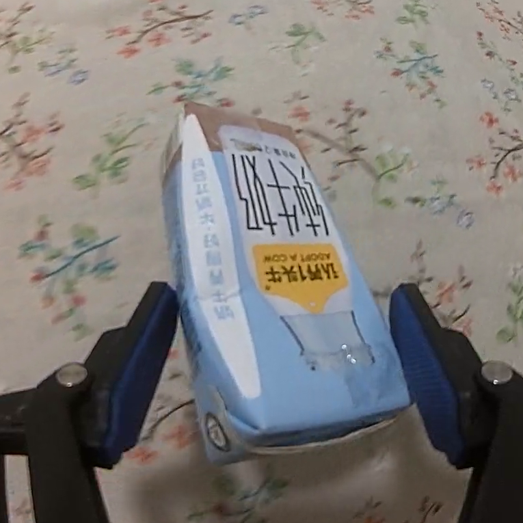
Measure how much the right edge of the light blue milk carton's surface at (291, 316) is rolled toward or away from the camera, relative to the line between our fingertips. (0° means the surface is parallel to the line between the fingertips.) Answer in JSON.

{"direction": "away", "degrees": 16}

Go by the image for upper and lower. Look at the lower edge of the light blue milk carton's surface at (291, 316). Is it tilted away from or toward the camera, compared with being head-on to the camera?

Toward.

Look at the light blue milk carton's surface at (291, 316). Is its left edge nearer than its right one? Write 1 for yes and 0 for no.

1

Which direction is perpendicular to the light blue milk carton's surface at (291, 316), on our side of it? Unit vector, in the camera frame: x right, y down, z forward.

[0.26, -0.53, -0.81]

